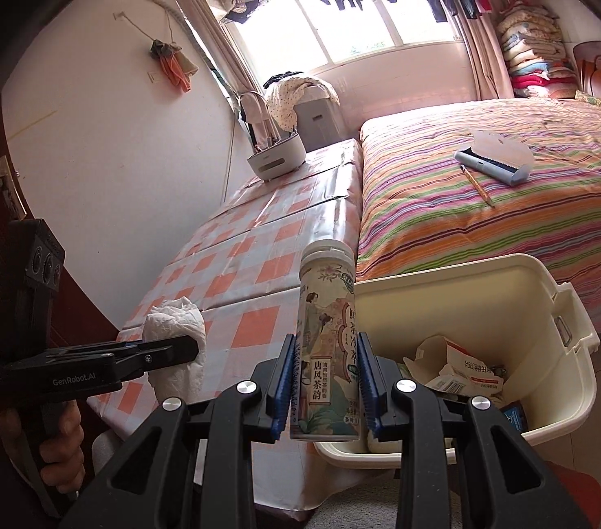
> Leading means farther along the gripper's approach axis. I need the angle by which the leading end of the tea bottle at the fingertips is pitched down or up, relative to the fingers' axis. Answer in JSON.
{"direction": "up", "degrees": 38}
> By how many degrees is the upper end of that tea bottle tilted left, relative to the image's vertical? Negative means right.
-1
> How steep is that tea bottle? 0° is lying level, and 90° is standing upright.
13°
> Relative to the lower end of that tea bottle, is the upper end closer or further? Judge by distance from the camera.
Further
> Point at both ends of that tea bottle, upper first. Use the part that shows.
(328,239) and (325,442)
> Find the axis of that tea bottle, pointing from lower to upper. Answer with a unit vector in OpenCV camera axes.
[0.08, -0.77, 0.63]
